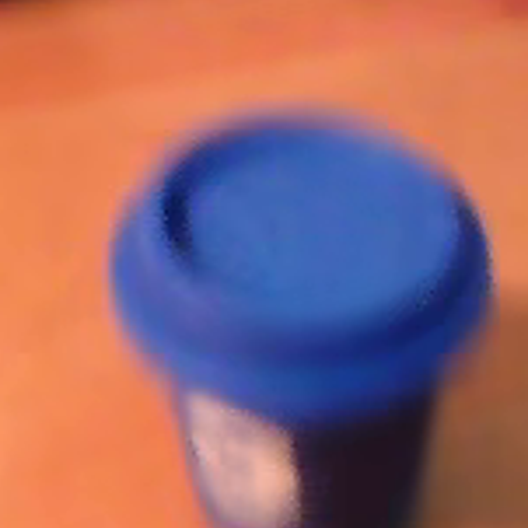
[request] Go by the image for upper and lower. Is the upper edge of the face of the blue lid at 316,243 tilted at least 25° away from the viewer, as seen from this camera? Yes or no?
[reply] yes
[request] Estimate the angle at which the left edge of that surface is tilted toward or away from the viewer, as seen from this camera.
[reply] 0°
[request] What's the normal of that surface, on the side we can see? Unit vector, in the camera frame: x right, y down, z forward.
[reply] x=-0.02, y=-0.70, z=-0.72
